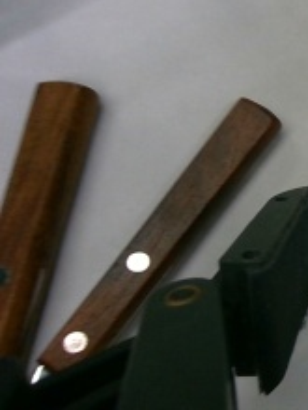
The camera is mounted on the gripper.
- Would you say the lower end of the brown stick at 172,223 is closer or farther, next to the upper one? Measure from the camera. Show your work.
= Ends: lower 56,372; upper 262,107
Axis, upper to lower (right, down, forward): x=-0.56, y=0.82, z=0.12
Result: farther
